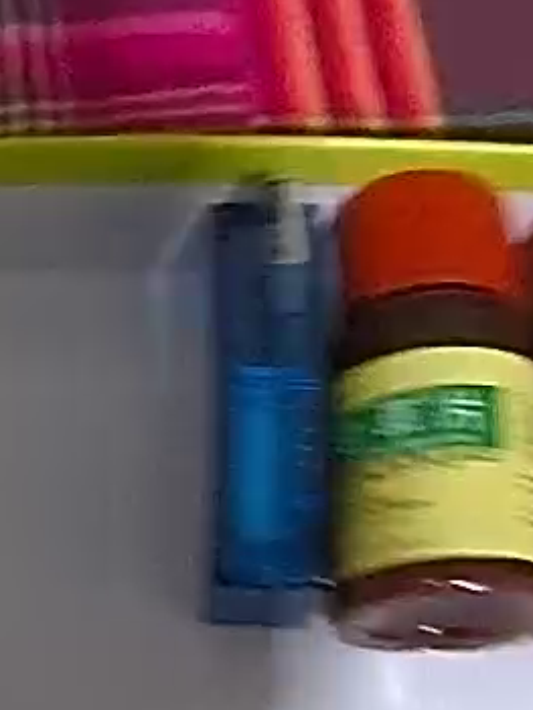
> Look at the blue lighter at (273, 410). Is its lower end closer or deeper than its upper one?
Closer
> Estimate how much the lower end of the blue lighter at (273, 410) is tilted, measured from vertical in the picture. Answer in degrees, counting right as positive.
2
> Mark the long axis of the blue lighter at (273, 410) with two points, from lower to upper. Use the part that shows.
(271, 627) and (259, 193)
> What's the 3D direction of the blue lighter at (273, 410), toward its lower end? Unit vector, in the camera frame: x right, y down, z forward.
(0.04, 0.94, -0.34)
